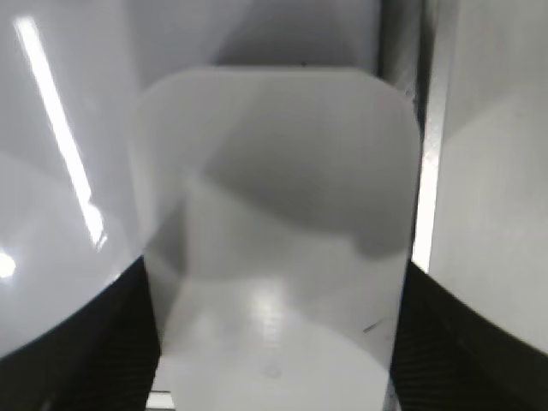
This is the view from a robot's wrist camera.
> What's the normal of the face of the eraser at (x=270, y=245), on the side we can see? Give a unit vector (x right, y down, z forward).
(-0.05, 0.39, -0.92)
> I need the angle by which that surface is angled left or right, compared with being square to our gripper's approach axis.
left by 4 degrees
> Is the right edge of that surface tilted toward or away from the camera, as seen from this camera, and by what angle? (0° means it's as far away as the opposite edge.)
toward by 4 degrees
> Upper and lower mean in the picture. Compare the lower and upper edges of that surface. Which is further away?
lower
